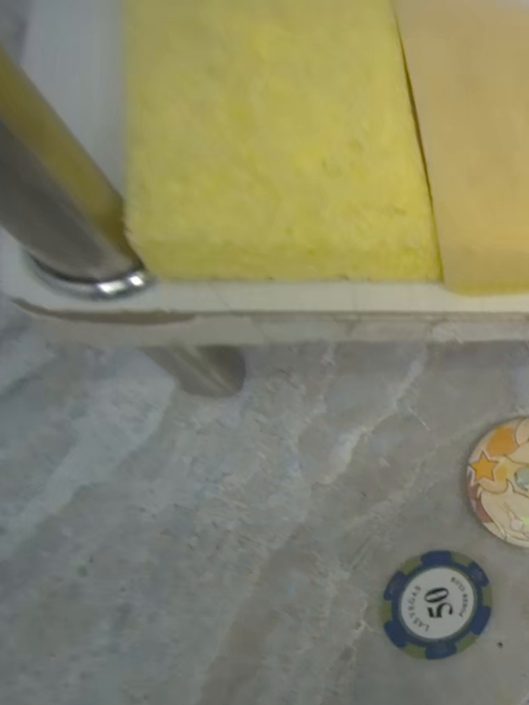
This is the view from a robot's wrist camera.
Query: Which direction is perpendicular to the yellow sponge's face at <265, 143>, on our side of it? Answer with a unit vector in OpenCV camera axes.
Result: x=-0.27, y=-0.50, z=-0.82
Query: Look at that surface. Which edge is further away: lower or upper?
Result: Upper
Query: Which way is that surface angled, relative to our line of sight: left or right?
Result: Left
